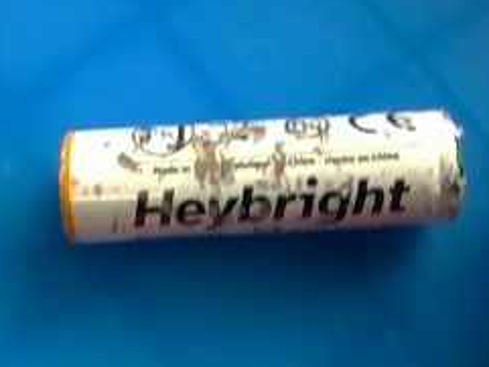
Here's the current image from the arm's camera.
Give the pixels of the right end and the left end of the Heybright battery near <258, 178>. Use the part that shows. <465, 166> and <59, 190>
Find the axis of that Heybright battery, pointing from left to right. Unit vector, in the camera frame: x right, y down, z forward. x=1.00, y=-0.06, z=0.04
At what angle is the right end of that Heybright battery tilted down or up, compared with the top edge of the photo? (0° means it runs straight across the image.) Up by 3 degrees
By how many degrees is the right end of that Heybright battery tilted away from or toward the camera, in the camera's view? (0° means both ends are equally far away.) Away from the camera by 3 degrees
